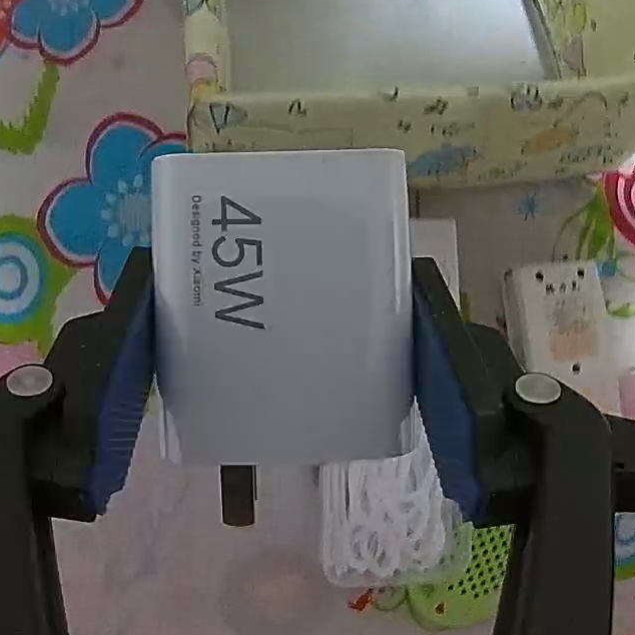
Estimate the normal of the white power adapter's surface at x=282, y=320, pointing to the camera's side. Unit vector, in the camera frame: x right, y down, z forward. [0.02, 0.06, -1.00]
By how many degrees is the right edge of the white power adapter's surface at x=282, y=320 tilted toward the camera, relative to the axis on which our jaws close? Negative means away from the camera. 3
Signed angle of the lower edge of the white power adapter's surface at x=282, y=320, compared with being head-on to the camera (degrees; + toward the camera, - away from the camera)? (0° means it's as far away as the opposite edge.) -4
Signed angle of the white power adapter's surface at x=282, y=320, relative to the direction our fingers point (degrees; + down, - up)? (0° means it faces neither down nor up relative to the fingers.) -31
